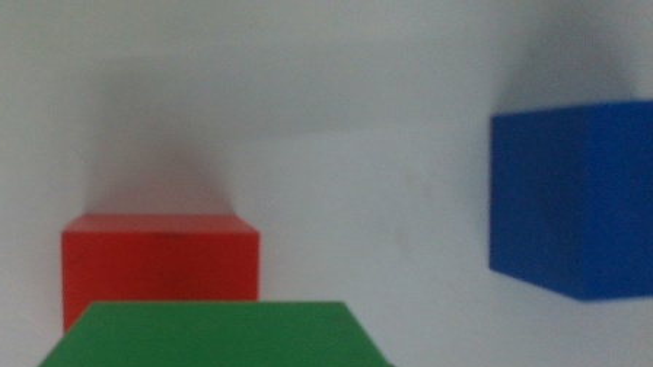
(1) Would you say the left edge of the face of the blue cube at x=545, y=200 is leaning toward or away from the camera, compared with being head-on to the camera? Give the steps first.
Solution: Normal (right, down, forward): (-0.96, 0.02, -0.29)
Result: Away.
